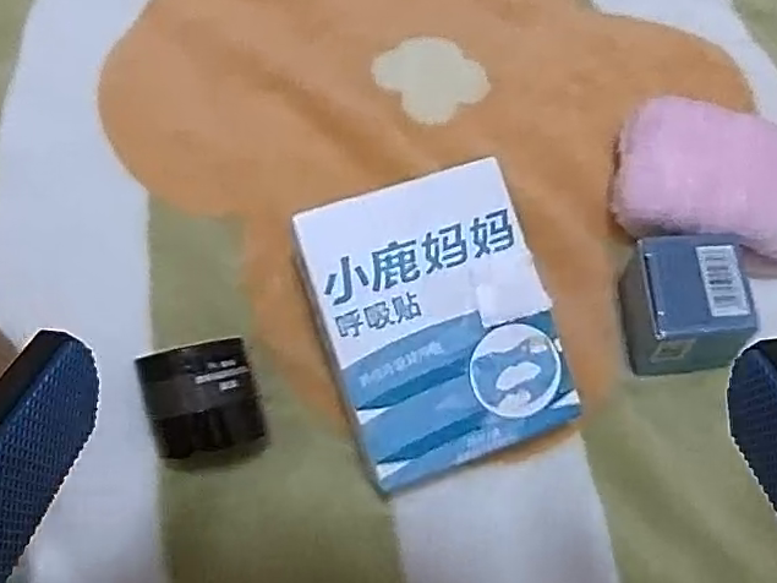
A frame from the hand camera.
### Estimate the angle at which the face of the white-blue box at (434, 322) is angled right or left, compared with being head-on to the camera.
Right by 12°.

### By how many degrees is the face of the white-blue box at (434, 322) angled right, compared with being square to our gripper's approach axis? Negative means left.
11

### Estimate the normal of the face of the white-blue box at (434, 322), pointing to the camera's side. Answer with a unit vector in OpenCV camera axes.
(0.14, -0.07, -0.99)

